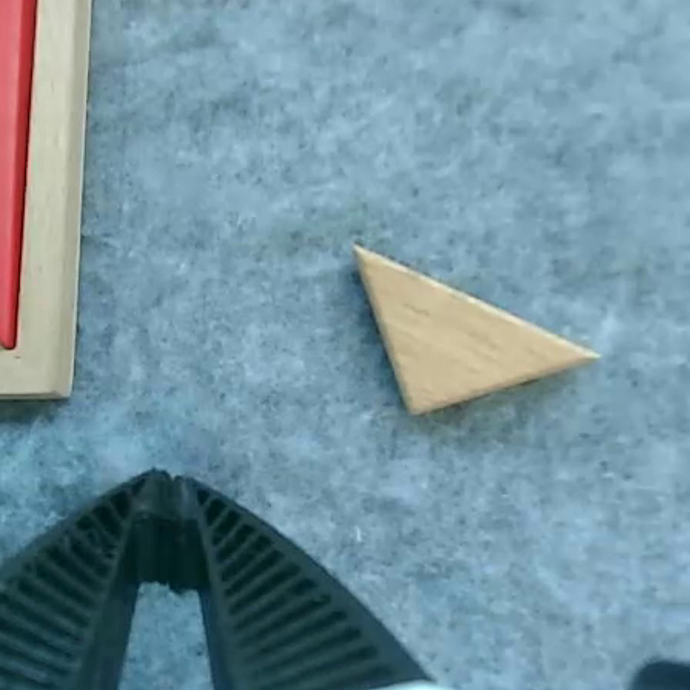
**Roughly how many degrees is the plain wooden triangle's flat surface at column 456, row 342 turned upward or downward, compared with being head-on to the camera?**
Upward by 9 degrees

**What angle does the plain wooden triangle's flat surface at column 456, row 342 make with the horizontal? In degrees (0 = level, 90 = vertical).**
4 degrees

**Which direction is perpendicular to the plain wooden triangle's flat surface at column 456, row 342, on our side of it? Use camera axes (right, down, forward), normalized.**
[-0.04, -0.15, -0.99]

